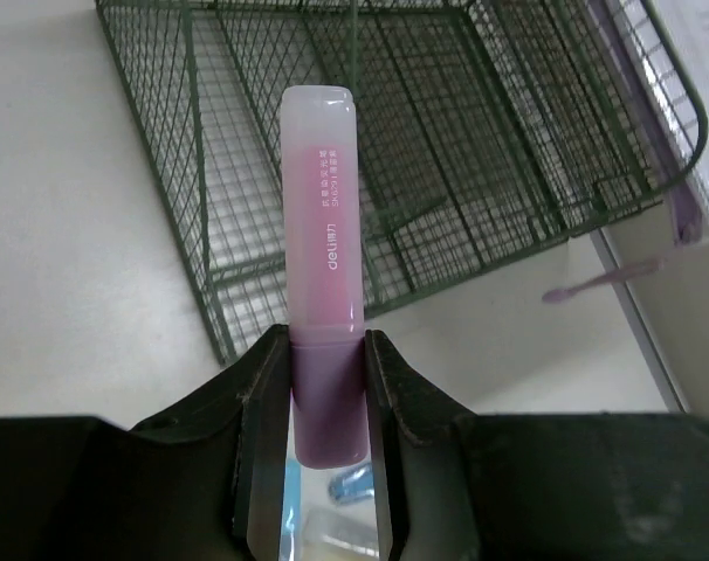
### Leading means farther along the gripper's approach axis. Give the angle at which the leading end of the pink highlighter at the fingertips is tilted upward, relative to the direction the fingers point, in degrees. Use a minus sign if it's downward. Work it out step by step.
Ends: upper (318, 85); lower (332, 467)
Axis, lower to upper (right, down, forward): x=-0.04, y=-1.00, z=0.03
Fingers: x=-0.01, y=-0.77, z=0.64
Result: 38

